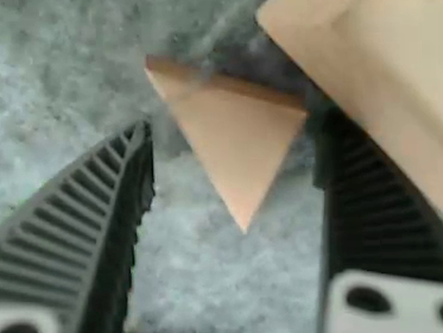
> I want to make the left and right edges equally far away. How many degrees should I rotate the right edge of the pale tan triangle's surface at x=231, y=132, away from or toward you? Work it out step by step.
Normal (right, down, forward): (0.02, 0.59, -0.81)
Result: Turn it toward me by 2°.
